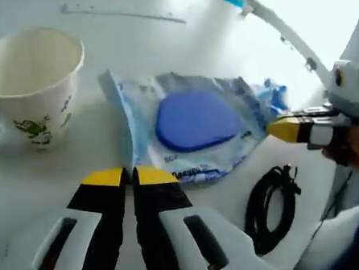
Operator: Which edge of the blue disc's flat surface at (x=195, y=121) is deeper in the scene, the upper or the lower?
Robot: upper
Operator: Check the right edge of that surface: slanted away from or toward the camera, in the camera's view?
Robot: away
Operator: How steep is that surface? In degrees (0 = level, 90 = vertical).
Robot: 4 deg
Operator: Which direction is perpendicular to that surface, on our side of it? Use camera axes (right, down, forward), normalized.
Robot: (0.39, -0.42, -0.82)
